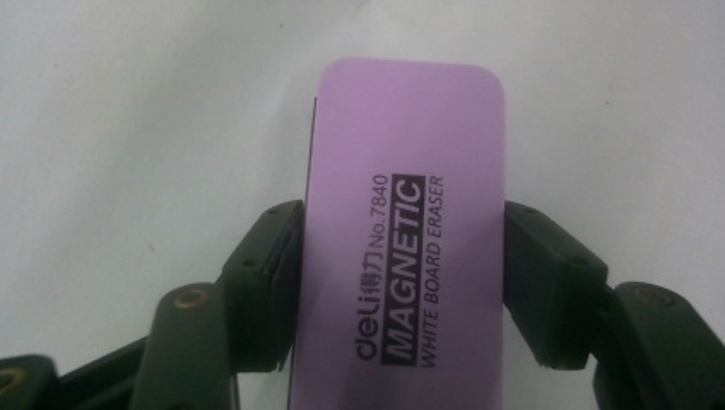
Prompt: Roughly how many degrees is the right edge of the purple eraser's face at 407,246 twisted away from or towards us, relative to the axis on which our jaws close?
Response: 2 deg away

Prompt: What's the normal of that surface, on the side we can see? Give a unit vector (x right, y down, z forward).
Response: x=0.03, y=-0.13, z=-0.99

